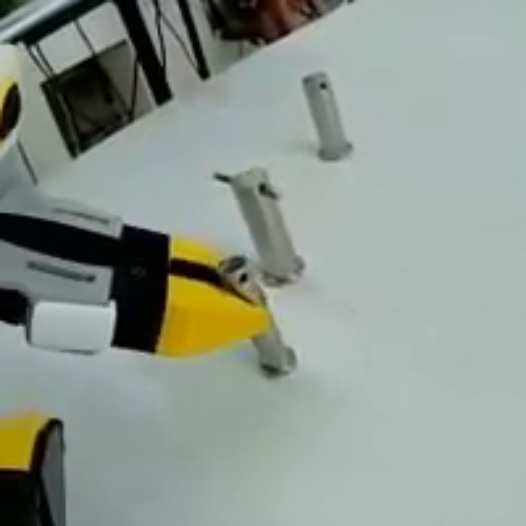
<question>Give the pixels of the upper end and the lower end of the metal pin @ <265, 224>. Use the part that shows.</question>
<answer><245, 164> and <286, 283></answer>
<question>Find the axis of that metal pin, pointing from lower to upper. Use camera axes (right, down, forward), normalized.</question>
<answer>x=-0.29, y=-0.78, z=-0.56</answer>
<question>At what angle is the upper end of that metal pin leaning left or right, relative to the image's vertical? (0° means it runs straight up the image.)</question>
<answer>19 deg left</answer>
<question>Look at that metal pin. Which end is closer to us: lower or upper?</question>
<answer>upper</answer>
